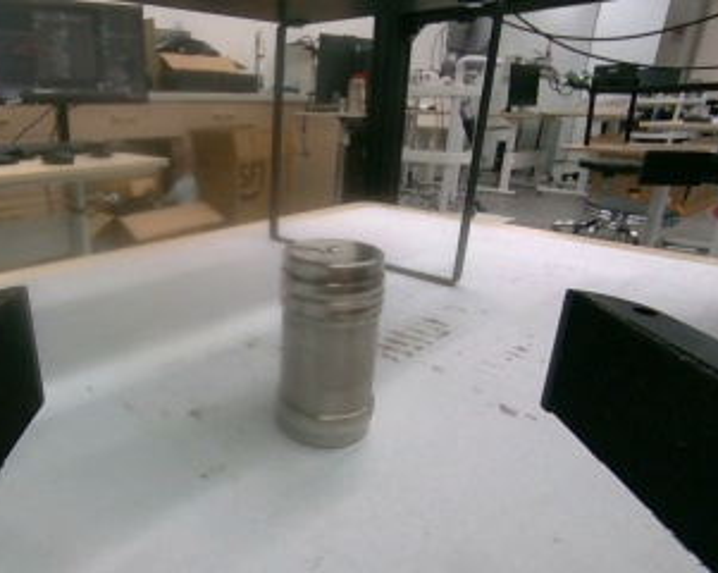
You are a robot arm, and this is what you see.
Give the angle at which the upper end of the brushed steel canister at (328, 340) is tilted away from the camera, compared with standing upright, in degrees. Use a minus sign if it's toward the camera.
0
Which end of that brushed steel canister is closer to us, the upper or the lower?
the upper end
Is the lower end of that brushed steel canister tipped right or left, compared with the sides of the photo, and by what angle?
left by 5°
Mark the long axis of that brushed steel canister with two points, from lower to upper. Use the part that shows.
(319, 445) and (337, 239)
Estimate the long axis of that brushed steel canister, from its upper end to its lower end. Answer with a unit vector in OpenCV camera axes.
x=-0.10, y=0.94, z=0.34
